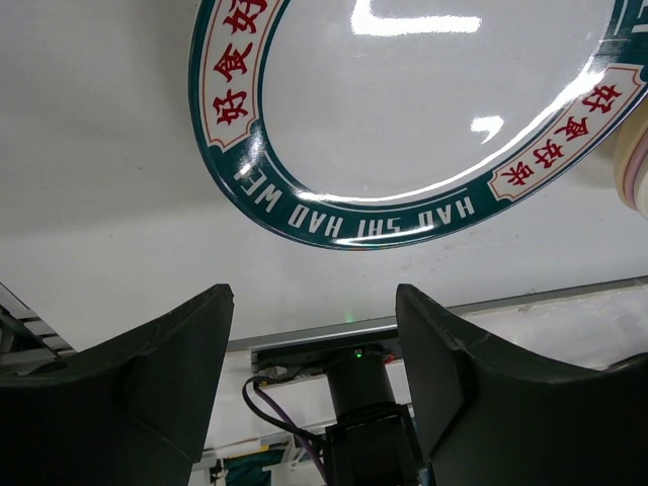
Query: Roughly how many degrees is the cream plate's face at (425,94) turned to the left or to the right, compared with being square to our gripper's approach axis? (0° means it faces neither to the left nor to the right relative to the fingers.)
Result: right by 12 degrees
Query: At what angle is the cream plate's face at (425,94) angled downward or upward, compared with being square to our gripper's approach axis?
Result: down by 6 degrees
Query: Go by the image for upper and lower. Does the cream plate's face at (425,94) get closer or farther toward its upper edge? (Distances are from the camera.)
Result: closer
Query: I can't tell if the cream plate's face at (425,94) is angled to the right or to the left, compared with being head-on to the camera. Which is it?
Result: right
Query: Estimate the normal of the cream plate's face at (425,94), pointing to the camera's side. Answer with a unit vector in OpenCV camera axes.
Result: (0.20, 0.81, -0.55)
